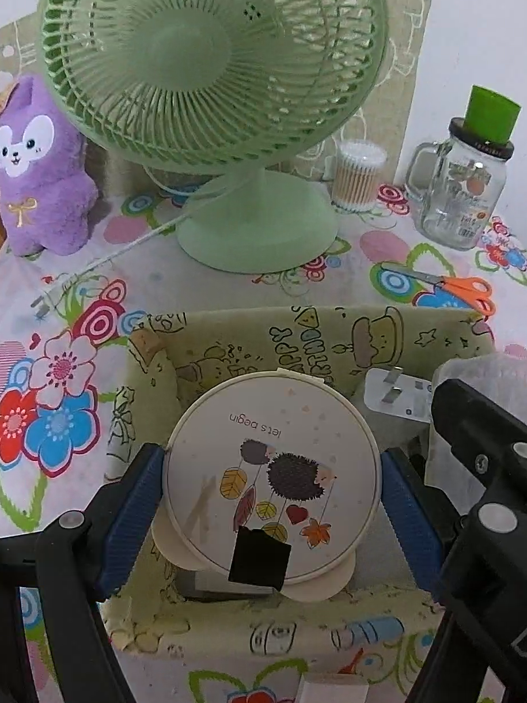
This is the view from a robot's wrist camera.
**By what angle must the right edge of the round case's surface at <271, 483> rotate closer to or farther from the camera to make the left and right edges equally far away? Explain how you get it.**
Normal (right, down, forward): [-0.02, -0.42, -0.91]
Result: 0°

